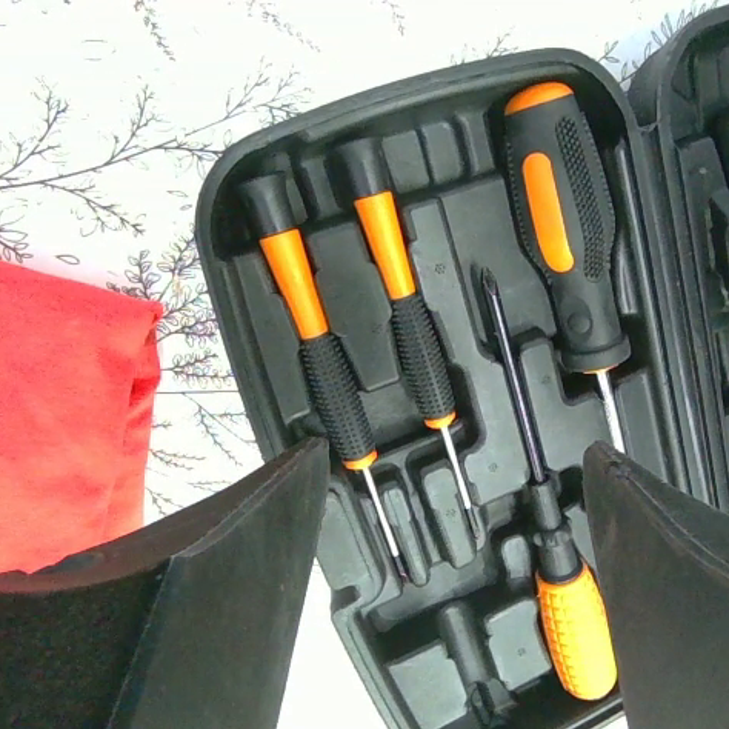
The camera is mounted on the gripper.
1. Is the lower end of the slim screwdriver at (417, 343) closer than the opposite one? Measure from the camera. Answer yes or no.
no
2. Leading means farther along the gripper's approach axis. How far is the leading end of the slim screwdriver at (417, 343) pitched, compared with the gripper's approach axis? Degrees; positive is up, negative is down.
59
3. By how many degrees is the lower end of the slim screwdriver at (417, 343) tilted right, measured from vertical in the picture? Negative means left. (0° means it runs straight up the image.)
17
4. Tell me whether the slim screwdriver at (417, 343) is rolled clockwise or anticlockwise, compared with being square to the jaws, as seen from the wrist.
anticlockwise
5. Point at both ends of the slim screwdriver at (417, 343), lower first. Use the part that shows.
(477, 536) and (355, 140)
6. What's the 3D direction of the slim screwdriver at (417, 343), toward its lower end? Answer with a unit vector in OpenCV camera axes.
x=0.31, y=0.92, z=0.26
